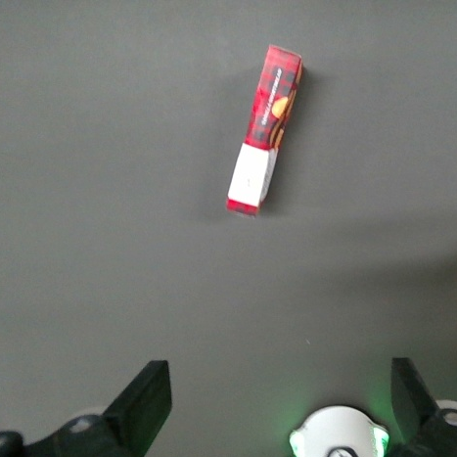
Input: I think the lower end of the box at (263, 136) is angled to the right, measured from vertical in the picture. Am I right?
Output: No.
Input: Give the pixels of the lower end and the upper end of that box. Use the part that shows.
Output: (240, 213) and (288, 51)
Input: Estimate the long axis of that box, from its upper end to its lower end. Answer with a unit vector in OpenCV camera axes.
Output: (-0.26, 0.92, 0.28)
